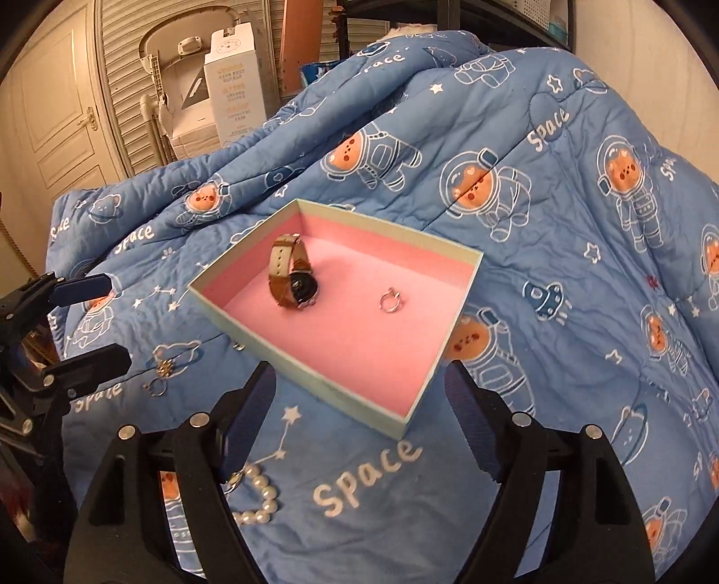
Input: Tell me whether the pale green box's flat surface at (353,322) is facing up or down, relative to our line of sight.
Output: up
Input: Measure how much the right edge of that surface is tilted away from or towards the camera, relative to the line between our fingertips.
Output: 3 deg towards the camera
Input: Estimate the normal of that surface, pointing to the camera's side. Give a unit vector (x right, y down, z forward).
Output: x=-0.05, y=-0.65, z=-0.76
